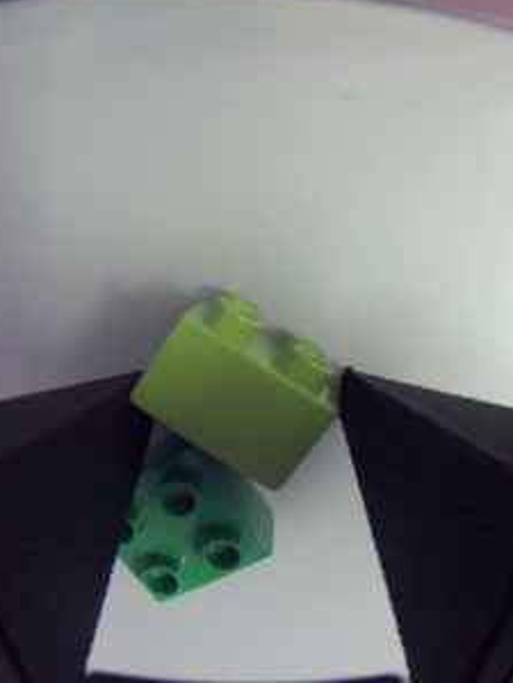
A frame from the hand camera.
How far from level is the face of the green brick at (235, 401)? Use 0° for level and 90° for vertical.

4 degrees

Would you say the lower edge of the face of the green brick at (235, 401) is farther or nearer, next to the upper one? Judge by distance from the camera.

Farther

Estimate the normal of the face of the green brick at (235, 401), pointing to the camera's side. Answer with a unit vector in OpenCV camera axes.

[0.01, 0.14, -0.99]

